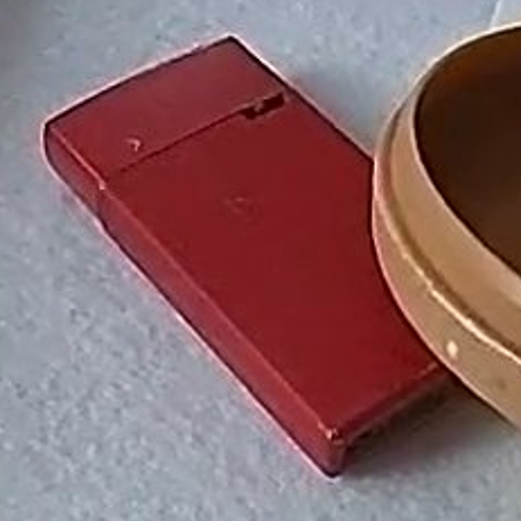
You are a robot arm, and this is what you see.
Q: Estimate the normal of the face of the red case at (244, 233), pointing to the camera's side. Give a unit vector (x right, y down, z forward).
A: x=0.00, y=-0.66, z=-0.75
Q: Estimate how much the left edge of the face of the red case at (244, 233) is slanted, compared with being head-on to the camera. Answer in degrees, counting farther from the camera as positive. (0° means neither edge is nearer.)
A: 1
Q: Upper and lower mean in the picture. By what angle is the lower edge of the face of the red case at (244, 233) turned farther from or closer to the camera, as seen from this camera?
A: Closer by 42 degrees
